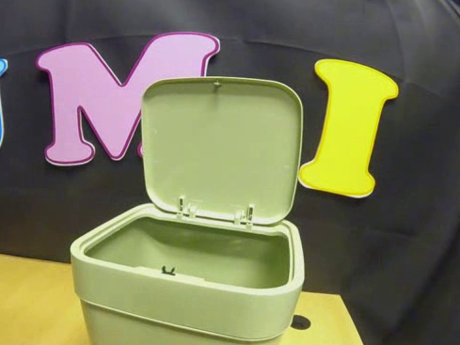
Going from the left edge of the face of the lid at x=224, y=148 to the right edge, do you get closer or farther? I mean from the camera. Closer
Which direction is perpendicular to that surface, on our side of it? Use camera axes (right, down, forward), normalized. [-0.18, 0.16, -0.97]
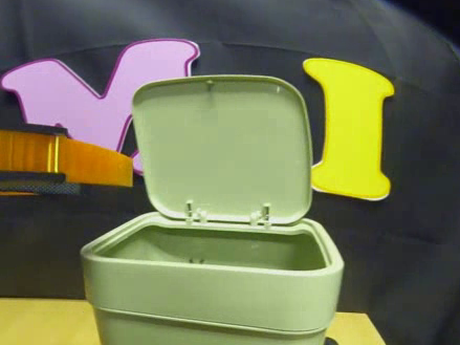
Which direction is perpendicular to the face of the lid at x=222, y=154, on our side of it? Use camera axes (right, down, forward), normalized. [-0.13, 0.09, -0.99]
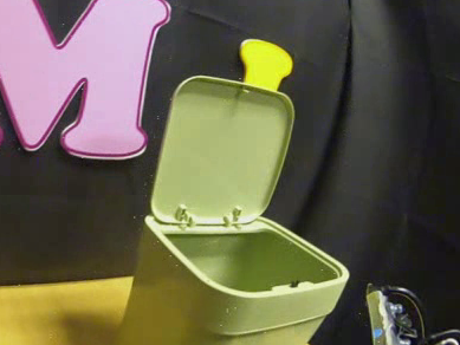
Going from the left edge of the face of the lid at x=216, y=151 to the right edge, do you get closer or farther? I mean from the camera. Farther
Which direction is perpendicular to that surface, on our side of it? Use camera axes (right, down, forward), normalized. [0.58, 0.29, -0.76]
